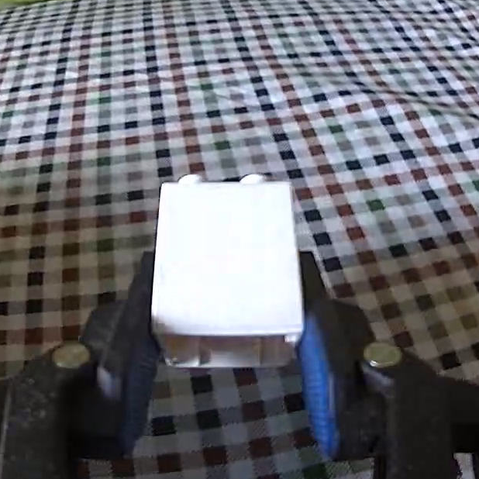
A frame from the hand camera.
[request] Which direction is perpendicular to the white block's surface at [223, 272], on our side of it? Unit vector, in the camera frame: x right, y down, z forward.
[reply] x=0.00, y=-0.45, z=-0.89
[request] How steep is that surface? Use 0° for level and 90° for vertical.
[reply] 10°
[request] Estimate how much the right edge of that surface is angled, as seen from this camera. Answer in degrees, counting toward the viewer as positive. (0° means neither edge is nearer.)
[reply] 2
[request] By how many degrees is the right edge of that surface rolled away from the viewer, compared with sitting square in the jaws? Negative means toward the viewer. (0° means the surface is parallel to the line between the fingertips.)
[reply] -2
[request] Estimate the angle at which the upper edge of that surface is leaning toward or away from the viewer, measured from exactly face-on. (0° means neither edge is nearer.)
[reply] Away by 23°
